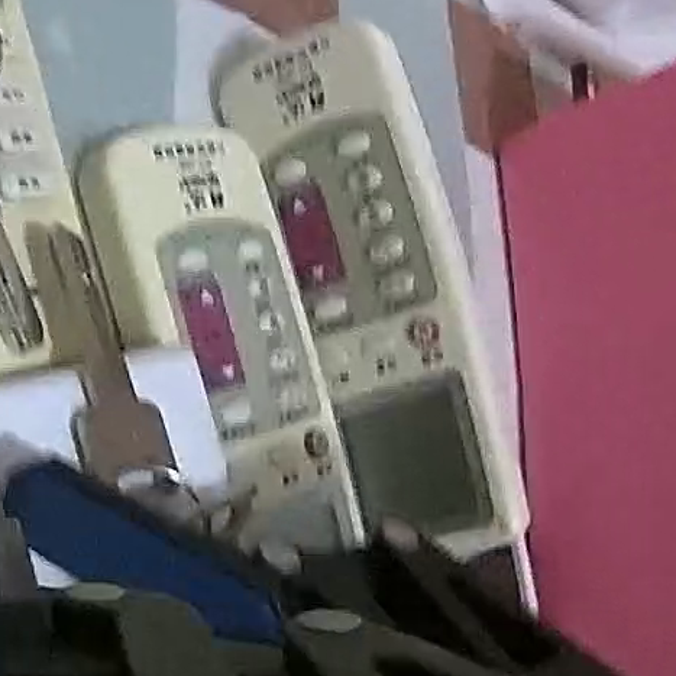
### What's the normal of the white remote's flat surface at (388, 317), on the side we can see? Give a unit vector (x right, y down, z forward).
(-0.33, 0.04, -0.94)

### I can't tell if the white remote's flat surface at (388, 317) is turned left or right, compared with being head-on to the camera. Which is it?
Left

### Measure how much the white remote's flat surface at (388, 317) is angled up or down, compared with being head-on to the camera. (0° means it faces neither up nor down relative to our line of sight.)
2 deg down

